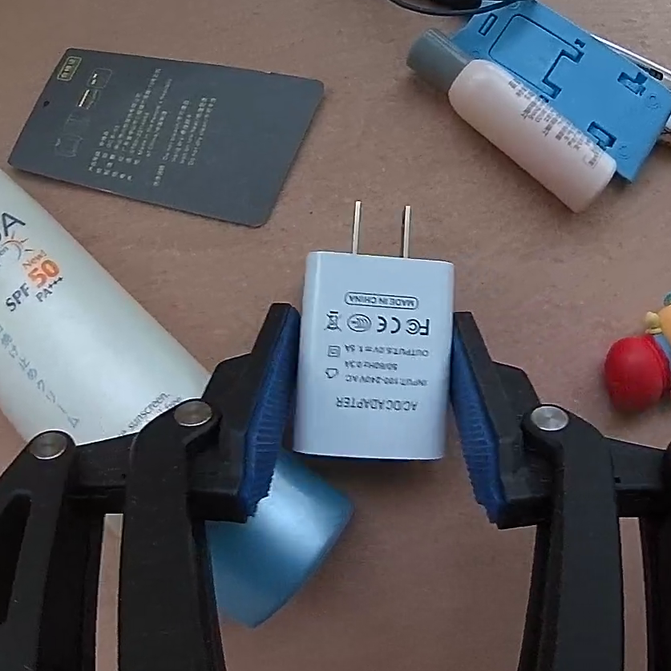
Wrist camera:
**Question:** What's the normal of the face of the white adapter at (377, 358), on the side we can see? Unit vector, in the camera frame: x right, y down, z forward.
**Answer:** x=0.01, y=-0.07, z=-1.00

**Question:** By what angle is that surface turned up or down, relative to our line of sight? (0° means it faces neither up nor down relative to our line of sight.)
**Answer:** 1 degree up

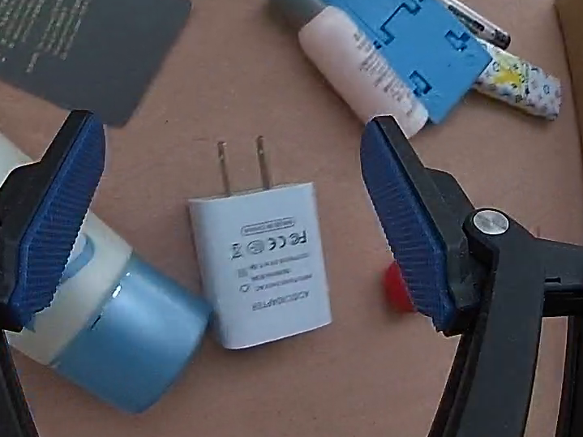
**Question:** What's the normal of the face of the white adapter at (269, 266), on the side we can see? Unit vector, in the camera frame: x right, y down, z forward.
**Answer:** x=0.38, y=0.05, z=-0.93

